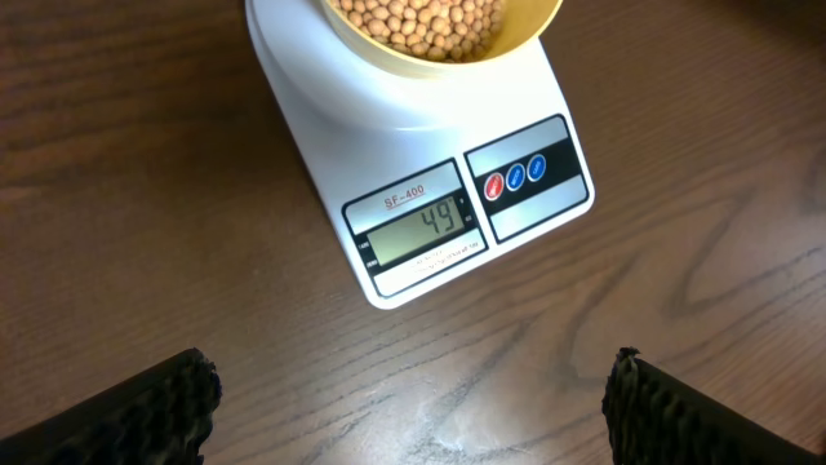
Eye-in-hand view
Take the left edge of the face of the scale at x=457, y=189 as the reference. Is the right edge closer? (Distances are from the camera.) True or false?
False.
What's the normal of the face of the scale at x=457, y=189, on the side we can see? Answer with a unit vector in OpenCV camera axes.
(0.26, 0.06, -0.96)
